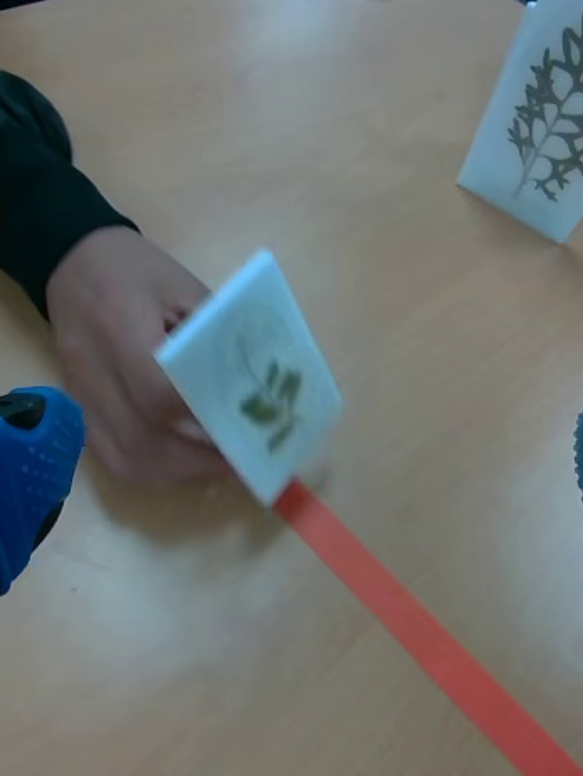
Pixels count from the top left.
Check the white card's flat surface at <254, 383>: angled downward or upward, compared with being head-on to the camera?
downward

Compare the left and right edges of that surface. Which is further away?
the right edge

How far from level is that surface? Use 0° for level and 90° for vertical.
62°

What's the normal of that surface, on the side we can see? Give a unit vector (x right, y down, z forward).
[0.78, 0.22, -0.59]

